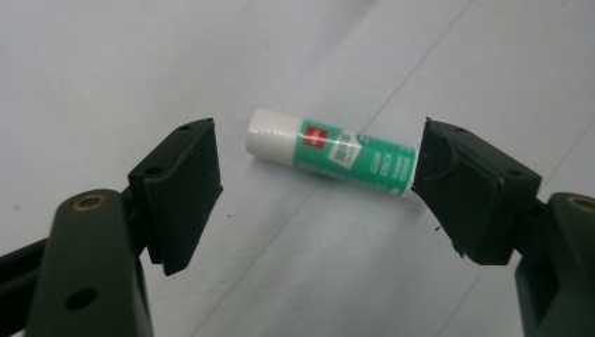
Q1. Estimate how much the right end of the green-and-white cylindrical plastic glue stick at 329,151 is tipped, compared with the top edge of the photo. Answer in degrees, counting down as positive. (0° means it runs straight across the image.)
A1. 16

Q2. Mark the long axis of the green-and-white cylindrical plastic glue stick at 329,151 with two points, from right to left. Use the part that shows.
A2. 413,175 and 249,129

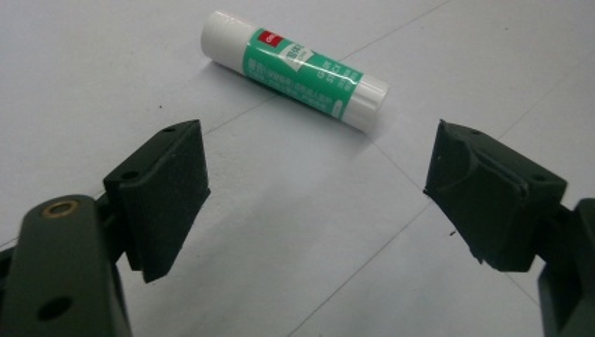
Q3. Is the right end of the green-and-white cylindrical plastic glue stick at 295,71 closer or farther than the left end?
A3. Closer.

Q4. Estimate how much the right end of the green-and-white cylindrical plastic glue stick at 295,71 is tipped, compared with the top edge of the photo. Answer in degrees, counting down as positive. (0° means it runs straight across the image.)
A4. 24

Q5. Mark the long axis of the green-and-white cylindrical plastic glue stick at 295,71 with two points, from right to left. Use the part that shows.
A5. 381,110 and 203,29

